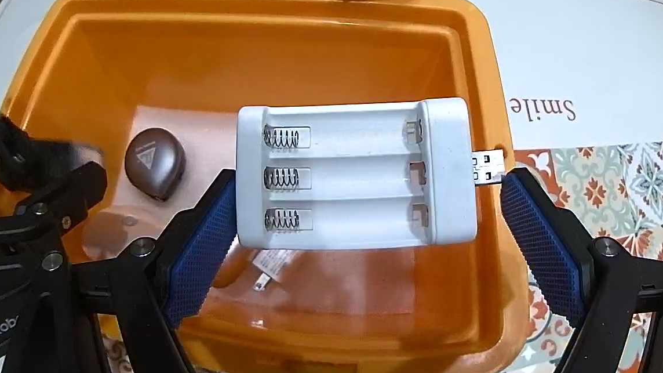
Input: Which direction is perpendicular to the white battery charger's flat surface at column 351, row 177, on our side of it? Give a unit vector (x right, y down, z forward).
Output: [-0.06, -0.01, -1.00]
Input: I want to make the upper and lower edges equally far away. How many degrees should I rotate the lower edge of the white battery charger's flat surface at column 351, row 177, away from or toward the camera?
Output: Turn it away from the camera by 2°.
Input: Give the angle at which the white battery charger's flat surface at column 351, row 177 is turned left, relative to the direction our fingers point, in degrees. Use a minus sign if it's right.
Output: -4
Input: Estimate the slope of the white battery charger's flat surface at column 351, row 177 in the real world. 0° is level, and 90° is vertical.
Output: 16°.
